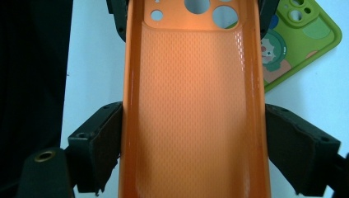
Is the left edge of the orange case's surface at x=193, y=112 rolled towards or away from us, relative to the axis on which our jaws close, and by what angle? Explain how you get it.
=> Normal (right, down, forward): [0.02, -0.18, -0.98]
Line between the fingertips: [1.00, 0.01, 0.01]
Result: towards us by 1 degree
